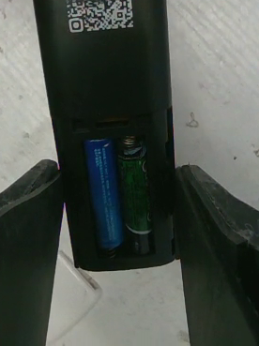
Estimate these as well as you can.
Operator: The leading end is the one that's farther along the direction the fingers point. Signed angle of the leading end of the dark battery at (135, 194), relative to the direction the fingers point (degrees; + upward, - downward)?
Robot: 60
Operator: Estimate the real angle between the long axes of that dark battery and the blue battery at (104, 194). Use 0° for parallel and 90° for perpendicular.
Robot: 1°
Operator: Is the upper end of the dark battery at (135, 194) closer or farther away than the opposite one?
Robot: closer
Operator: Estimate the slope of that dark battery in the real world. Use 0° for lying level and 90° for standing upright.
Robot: 15°
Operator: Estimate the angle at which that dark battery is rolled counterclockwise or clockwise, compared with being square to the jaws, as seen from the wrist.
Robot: CCW by 7°
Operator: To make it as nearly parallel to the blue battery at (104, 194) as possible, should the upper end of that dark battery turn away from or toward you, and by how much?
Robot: turn it away from me by 1°
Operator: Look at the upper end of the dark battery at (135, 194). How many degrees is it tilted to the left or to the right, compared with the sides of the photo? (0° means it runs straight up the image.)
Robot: left by 6°
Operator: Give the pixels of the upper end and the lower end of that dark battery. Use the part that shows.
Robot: (128, 136) and (141, 254)
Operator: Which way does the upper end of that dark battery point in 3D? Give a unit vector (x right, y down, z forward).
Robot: [-0.10, -0.88, -0.46]
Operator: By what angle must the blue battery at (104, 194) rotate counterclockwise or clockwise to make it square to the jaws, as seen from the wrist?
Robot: turn it CW by 7°
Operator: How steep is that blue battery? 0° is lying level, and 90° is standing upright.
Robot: 15°
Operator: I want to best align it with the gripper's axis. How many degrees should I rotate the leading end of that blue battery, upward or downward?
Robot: turn it down by 60°
